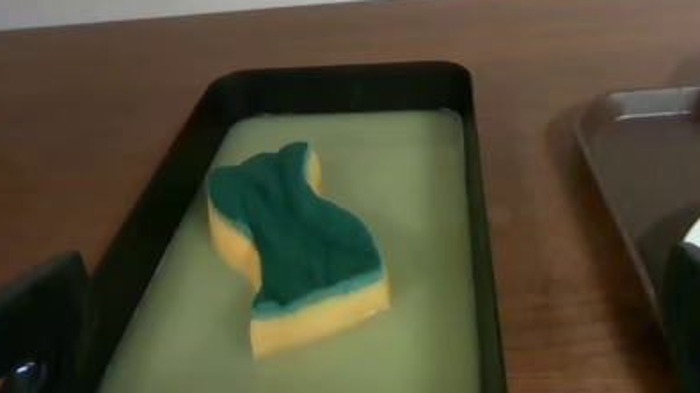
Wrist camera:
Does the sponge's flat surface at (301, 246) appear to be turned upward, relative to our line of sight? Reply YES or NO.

YES

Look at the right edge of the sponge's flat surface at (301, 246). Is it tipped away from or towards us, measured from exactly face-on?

Towards

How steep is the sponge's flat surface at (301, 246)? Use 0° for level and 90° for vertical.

4 degrees

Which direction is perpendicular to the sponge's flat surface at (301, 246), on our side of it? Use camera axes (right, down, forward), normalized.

x=-0.18, y=-0.70, z=-0.69

